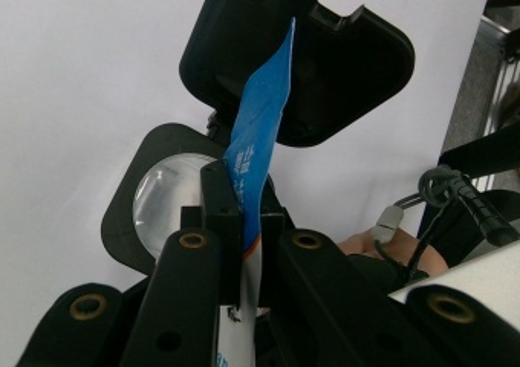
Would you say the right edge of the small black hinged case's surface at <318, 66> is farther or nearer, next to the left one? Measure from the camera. Nearer
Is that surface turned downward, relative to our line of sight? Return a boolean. True
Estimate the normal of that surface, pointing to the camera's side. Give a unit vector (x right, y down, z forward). [-0.31, 0.83, -0.46]
